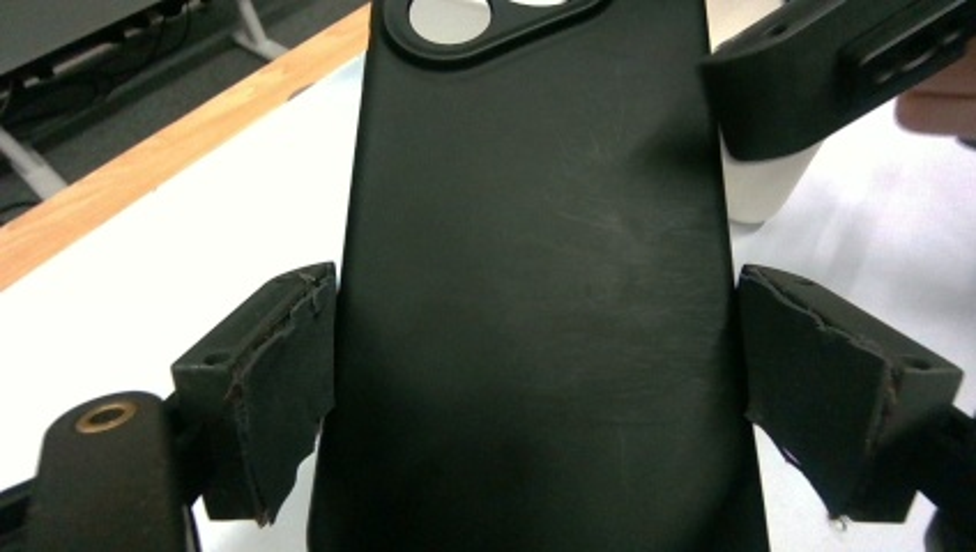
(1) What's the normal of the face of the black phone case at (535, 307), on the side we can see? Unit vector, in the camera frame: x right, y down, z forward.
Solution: (0.03, -0.22, -0.98)
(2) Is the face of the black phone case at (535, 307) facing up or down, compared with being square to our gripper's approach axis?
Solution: up
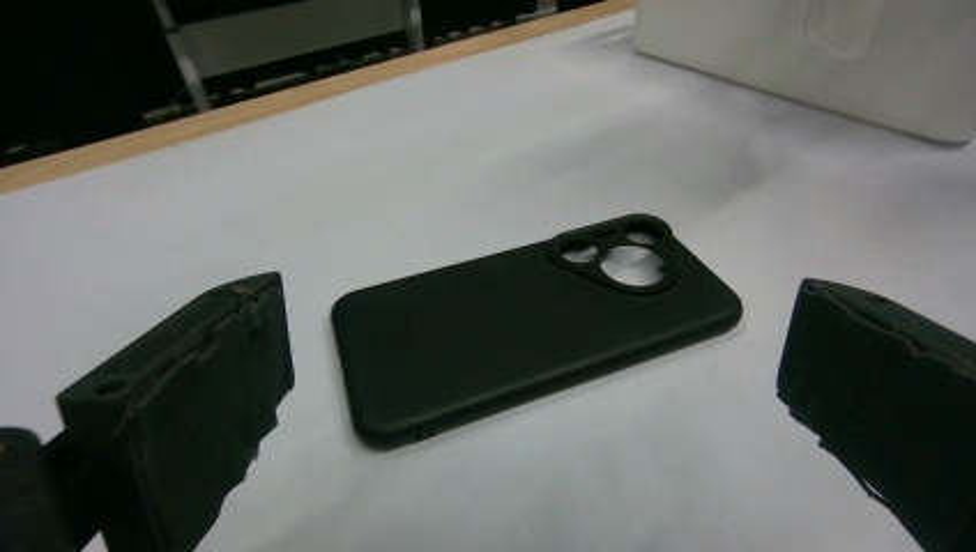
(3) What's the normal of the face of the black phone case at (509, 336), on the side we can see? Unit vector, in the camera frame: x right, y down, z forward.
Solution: (-0.02, -0.73, -0.68)
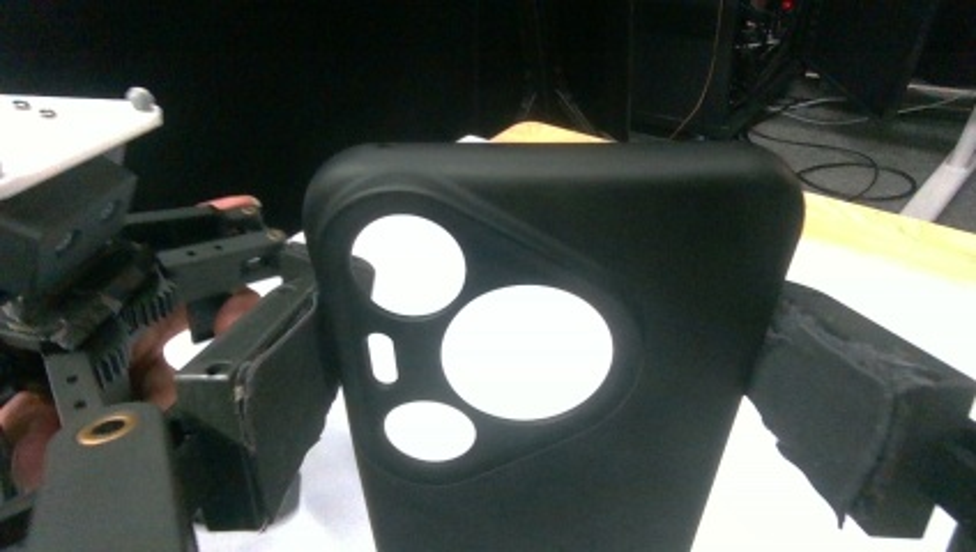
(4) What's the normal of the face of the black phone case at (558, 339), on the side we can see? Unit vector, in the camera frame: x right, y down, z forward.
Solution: (0.00, 0.40, -0.92)
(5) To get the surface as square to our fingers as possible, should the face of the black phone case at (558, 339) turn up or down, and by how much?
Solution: turn it up by 6 degrees
